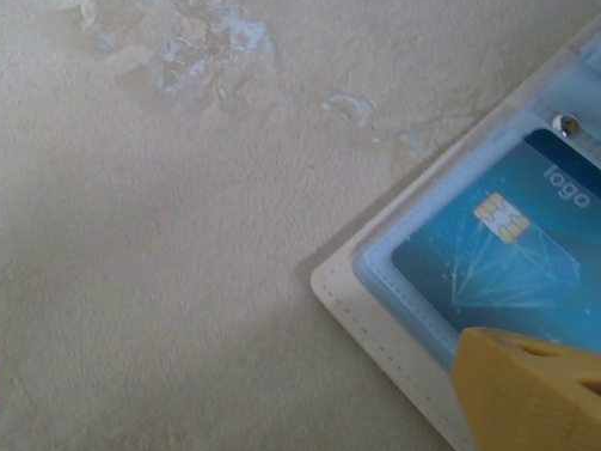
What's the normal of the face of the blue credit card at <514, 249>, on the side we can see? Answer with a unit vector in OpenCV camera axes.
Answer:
x=-0.13, y=-0.25, z=-0.96
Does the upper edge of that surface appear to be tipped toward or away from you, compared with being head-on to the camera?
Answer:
away
